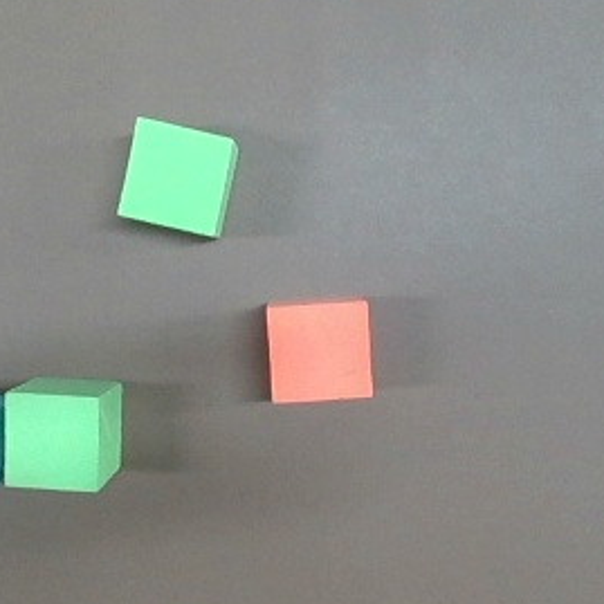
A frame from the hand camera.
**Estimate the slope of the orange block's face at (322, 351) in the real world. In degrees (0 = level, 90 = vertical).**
1 deg

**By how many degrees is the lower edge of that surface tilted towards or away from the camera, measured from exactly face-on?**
away by 6 deg

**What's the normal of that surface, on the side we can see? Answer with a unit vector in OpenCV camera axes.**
[-0.01, 0.05, -1.00]

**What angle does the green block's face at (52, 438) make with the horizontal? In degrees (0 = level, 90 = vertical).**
1 deg

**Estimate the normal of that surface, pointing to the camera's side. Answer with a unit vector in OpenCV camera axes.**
[-0.02, 0.06, -1.00]

